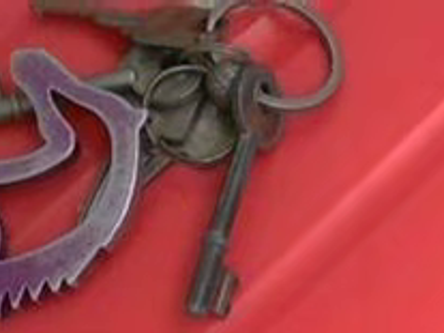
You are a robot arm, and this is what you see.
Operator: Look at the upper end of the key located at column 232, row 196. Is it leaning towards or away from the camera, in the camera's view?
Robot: Away
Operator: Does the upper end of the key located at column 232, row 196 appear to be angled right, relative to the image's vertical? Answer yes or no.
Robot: Yes
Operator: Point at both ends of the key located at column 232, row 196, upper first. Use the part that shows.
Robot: column 269, row 68 and column 198, row 316
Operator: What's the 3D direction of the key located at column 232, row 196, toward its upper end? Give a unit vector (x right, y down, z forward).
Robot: [0.29, -0.85, 0.43]
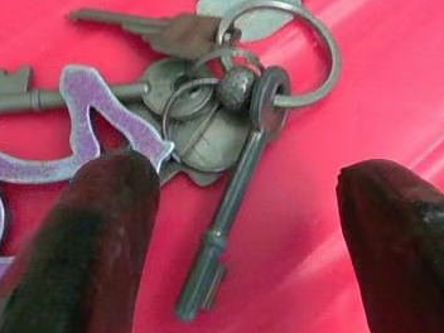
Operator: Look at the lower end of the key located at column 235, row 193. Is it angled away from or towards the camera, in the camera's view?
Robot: Towards
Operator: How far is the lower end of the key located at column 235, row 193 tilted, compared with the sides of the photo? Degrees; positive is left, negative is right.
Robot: 21
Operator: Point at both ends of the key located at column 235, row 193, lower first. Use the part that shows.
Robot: column 185, row 321 and column 283, row 68
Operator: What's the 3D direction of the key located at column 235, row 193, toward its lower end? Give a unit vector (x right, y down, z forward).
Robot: [-0.36, 0.90, -0.25]
